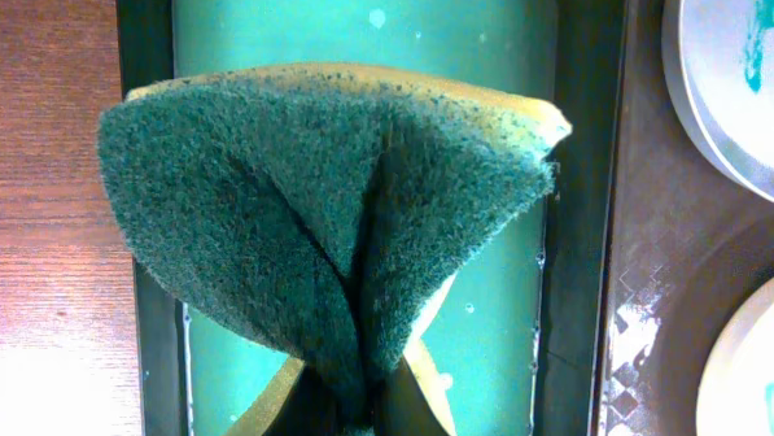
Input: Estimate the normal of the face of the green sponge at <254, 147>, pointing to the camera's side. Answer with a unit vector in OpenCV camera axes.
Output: [0.02, 0.28, -0.96]
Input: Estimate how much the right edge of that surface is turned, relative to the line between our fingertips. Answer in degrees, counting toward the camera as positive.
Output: 2
